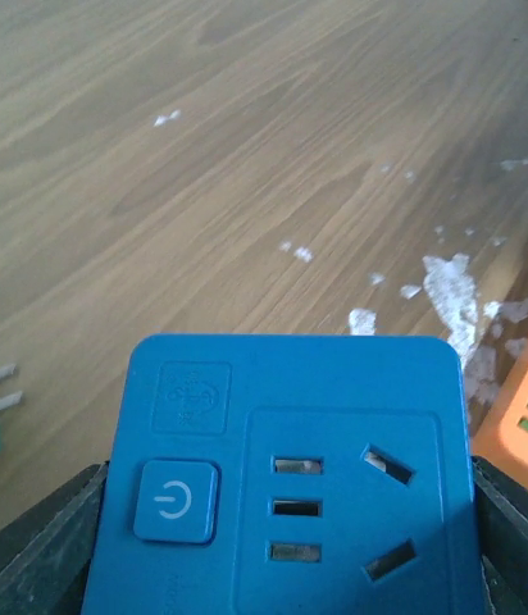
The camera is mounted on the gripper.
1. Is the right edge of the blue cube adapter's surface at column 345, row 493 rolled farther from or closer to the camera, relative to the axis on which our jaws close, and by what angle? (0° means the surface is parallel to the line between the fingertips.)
4° closer to the camera
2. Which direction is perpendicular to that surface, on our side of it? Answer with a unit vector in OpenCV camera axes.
(-0.12, -0.41, -0.91)
